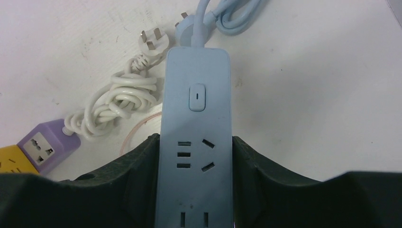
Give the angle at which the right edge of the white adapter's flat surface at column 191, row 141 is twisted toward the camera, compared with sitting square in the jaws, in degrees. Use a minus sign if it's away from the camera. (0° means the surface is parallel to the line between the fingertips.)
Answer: -1
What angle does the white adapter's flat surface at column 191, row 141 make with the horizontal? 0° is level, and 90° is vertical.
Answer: 25 deg
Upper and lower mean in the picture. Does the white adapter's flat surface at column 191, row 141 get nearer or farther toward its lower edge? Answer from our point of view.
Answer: nearer
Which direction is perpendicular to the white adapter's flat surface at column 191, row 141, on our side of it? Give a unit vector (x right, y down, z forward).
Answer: (0.04, -0.30, -0.95)
